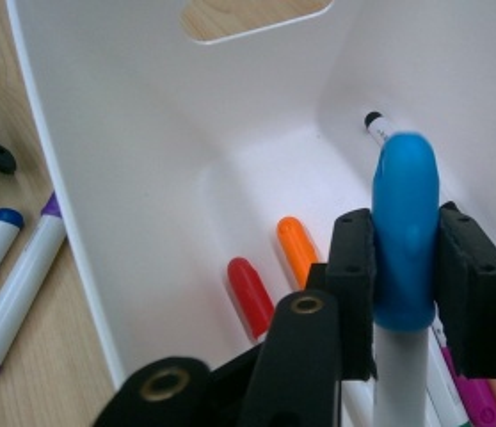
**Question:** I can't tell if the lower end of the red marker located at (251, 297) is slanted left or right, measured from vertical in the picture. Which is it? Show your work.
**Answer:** Ends: lower (268, 337); upper (235, 258)
Result: Right

